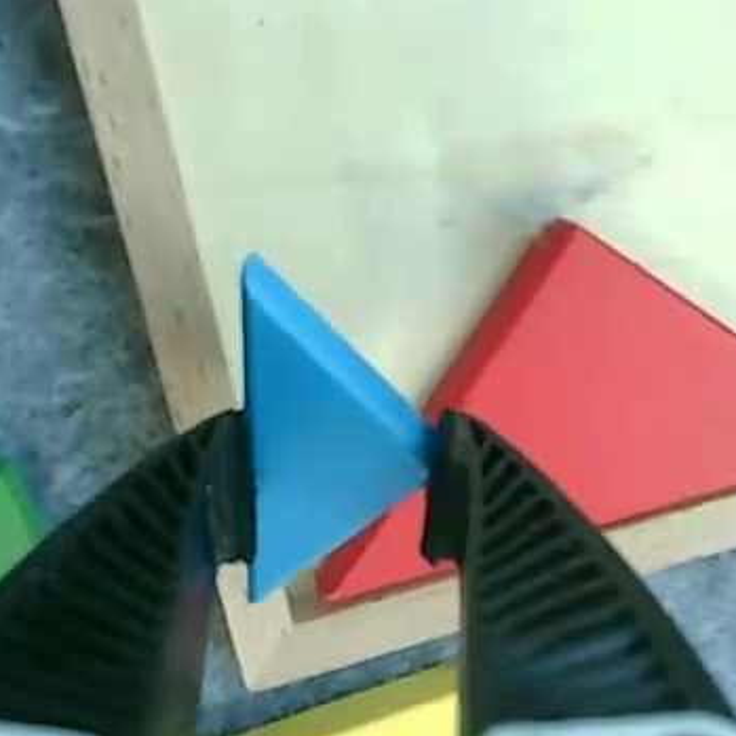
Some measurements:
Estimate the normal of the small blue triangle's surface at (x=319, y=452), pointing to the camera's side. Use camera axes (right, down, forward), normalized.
[-0.12, 0.46, -0.88]

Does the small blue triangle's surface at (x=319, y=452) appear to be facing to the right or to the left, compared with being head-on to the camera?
left

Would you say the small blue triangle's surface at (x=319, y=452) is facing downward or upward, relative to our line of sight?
down

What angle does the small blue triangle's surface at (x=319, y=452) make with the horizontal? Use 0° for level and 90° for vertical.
20 degrees

